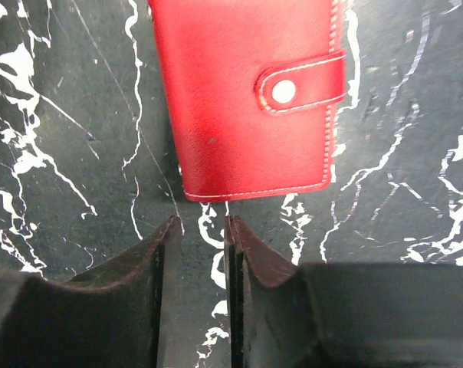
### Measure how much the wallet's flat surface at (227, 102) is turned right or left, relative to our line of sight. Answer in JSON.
{"direction": "right", "degrees": 1}

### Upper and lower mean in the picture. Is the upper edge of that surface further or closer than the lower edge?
closer

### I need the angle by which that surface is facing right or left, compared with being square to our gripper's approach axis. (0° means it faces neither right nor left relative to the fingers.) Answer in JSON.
{"direction": "left", "degrees": 2}

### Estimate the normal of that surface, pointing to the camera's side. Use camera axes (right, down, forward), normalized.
(0.03, 0.42, -0.91)

